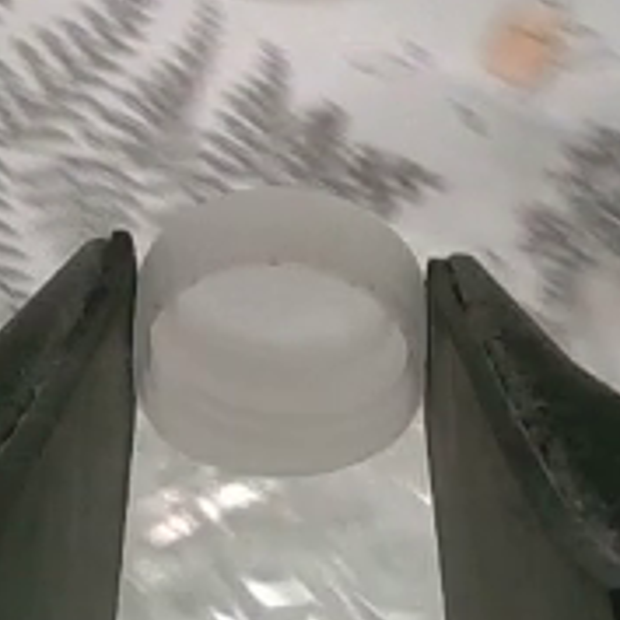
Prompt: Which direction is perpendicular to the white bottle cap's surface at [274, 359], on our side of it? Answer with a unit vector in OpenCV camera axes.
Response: (-0.04, 0.55, -0.83)

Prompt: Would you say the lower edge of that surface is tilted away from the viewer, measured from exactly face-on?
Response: yes

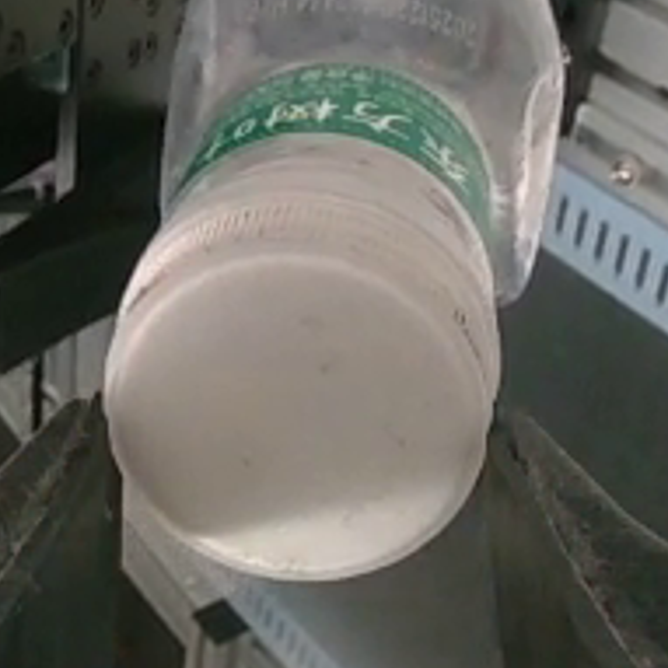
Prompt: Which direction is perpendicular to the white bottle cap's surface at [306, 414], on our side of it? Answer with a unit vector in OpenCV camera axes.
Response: (-0.09, 0.30, -0.95)

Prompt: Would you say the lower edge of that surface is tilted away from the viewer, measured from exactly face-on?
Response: yes

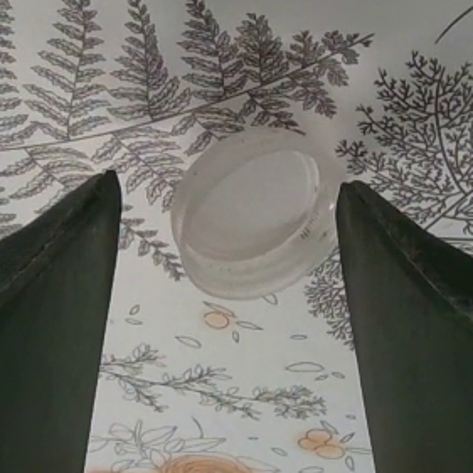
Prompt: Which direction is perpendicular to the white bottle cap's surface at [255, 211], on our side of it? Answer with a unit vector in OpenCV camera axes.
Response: (-0.12, 0.66, -0.75)

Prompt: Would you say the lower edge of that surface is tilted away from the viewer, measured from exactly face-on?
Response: yes

